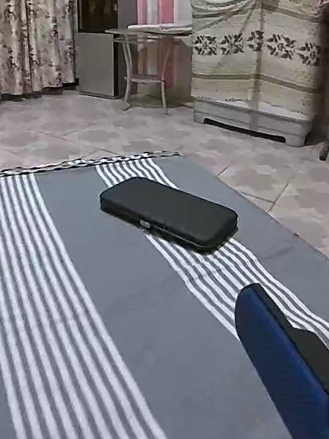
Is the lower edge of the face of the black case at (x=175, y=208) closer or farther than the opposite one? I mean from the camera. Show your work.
Normal (right, down, forward): (0.07, -0.84, -0.53)
Result: closer

